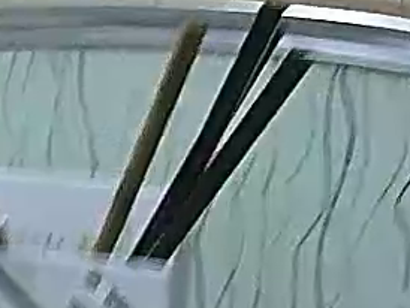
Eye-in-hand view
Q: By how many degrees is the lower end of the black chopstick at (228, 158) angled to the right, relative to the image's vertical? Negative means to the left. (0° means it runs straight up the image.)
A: -36
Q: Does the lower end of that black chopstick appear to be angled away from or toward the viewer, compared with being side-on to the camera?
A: away
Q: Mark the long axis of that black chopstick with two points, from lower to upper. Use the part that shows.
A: (151, 264) and (304, 54)
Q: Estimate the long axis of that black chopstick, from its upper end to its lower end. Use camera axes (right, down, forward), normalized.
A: [-0.52, 0.75, 0.41]
